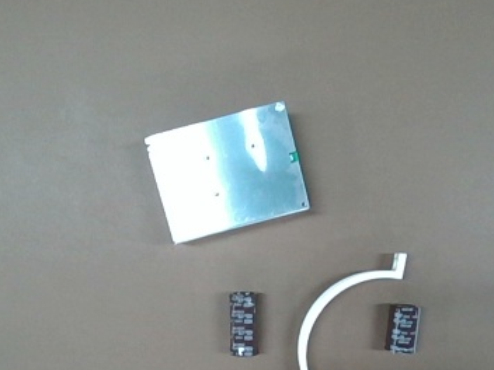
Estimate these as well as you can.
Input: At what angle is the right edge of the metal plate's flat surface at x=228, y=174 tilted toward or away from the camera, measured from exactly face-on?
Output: Toward the camera by 4°
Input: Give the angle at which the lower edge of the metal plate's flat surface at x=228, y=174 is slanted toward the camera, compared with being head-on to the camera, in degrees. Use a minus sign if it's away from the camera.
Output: 4
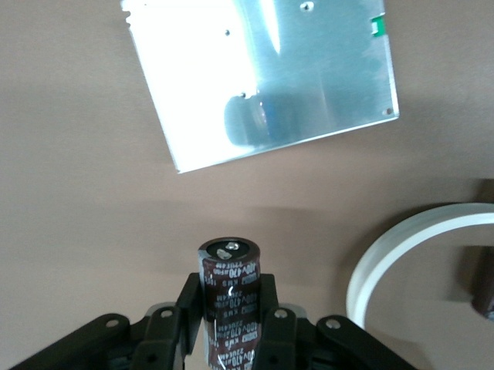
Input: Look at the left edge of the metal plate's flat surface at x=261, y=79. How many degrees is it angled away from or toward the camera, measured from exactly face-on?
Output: Away from the camera by 3°
